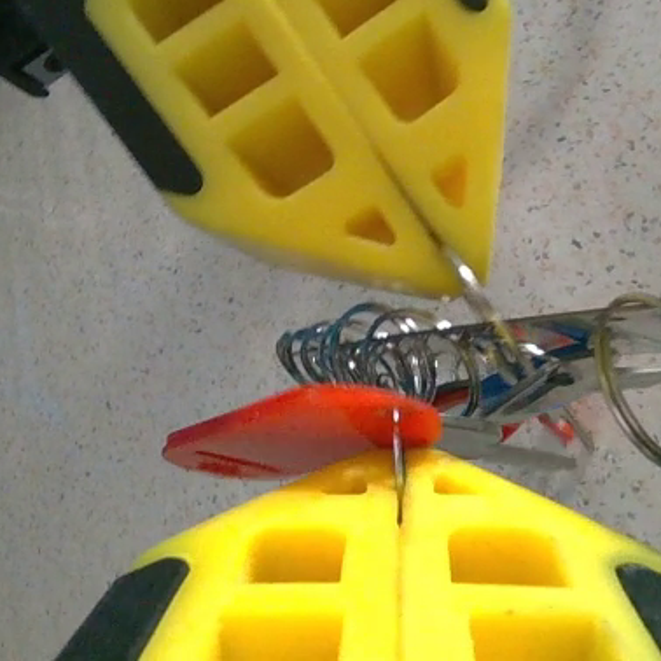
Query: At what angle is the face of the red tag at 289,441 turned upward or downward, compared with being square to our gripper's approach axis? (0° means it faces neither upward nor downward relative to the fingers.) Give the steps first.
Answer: Normal (right, down, forward): [-0.06, 0.88, -0.47]
Fingers: [0.09, -0.57, 0.82]
Result: 27° down
